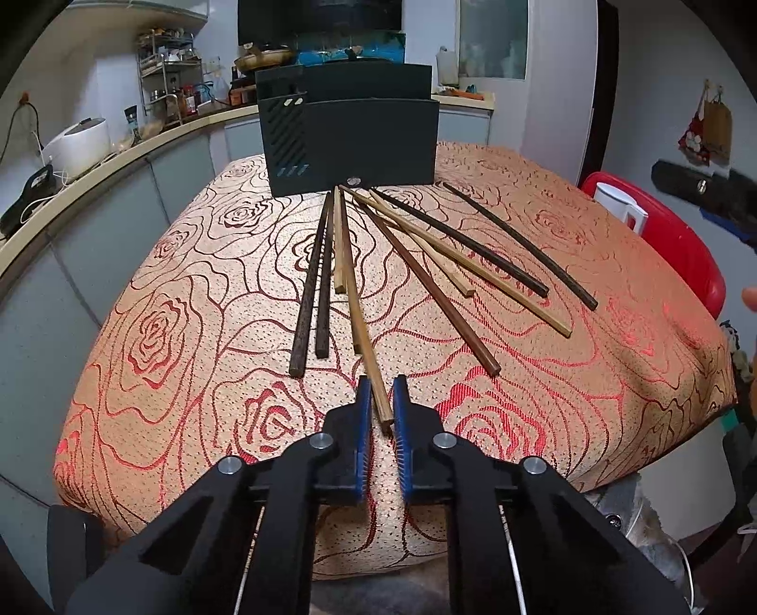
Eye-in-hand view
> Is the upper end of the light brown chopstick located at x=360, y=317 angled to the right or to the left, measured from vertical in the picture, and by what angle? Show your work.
Ends: upper x=337, y=203; lower x=385, y=431
Result: To the left by 12°
